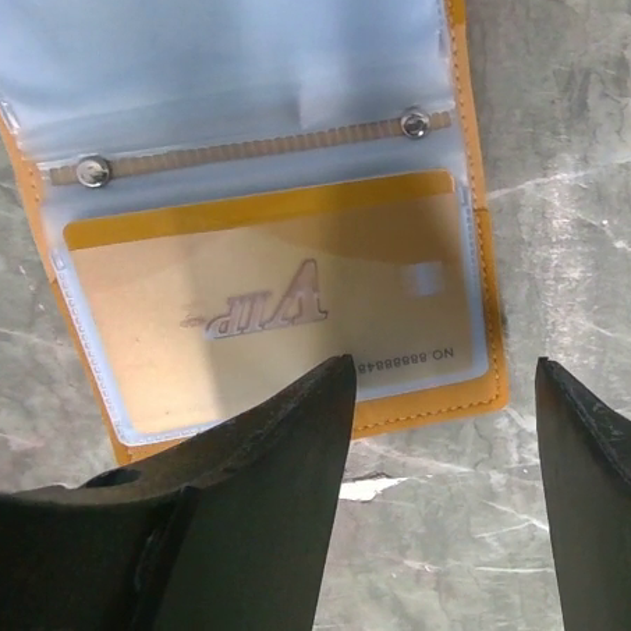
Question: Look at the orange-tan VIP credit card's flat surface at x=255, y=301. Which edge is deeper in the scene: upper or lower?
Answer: the lower edge

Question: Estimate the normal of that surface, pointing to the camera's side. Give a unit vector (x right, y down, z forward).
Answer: (-0.05, 0.33, -0.94)

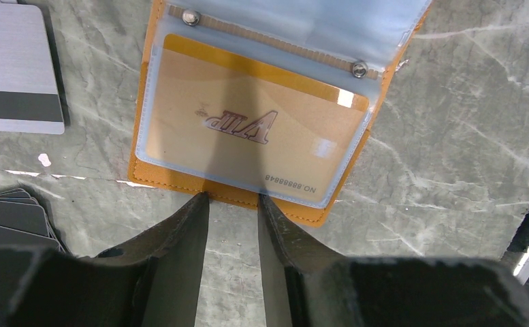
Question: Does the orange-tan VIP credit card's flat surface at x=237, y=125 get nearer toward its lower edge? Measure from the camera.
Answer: no

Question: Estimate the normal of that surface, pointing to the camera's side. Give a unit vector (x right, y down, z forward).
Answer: (0.05, 0.46, -0.89)

